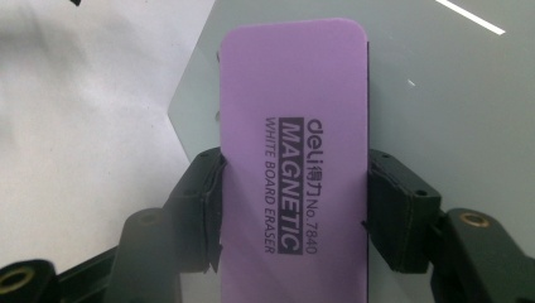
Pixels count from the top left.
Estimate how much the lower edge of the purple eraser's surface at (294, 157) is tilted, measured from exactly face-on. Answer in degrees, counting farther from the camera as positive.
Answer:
-1
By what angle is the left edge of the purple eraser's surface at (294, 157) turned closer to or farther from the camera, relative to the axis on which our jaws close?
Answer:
Farther from the camera by 11°.
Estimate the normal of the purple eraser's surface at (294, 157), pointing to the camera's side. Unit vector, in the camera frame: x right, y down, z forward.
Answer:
x=-0.19, y=-0.03, z=-0.98
